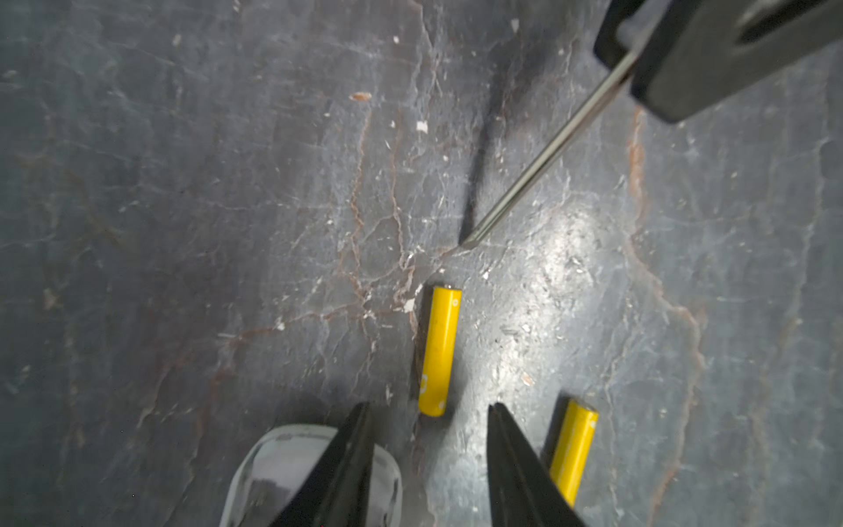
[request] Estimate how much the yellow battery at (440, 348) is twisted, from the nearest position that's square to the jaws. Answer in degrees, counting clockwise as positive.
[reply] 11
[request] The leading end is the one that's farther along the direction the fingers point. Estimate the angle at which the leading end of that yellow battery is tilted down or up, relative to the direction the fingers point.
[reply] 64° up
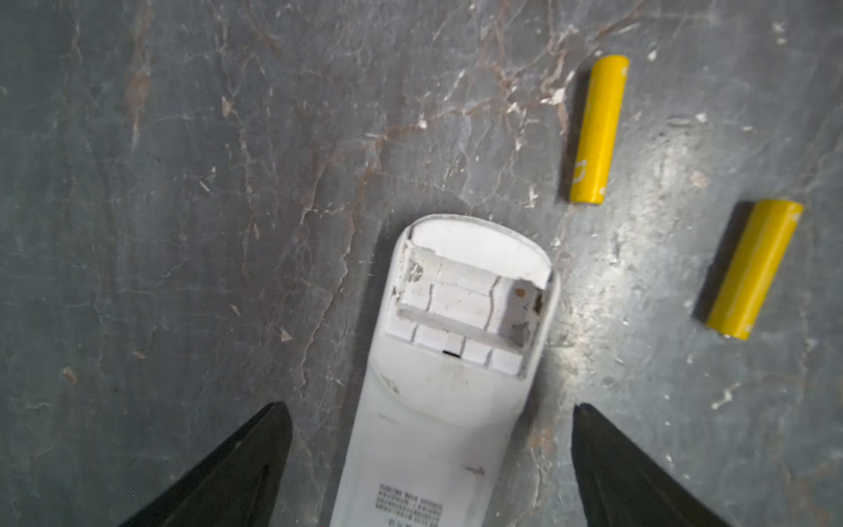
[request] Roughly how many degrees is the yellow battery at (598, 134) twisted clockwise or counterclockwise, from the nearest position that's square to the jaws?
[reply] 8° clockwise
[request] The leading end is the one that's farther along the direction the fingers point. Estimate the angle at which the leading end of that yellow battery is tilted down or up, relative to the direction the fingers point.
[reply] 71° up
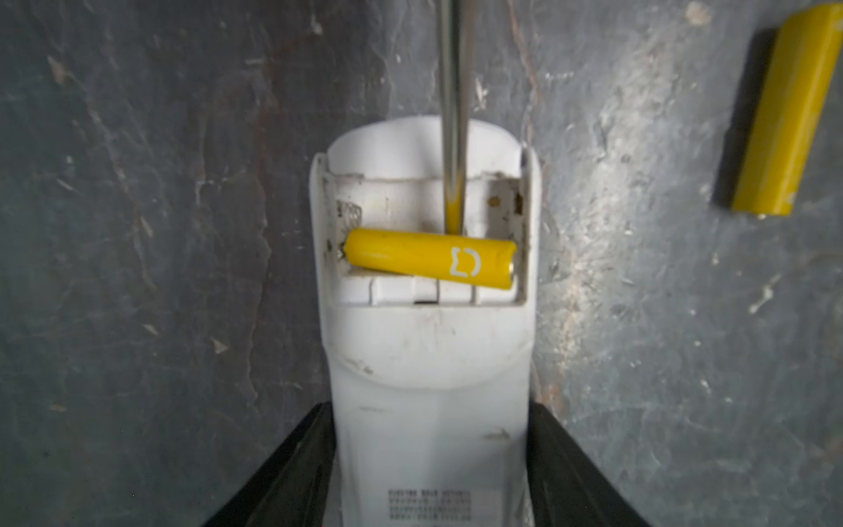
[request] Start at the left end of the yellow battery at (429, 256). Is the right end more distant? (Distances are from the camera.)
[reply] no
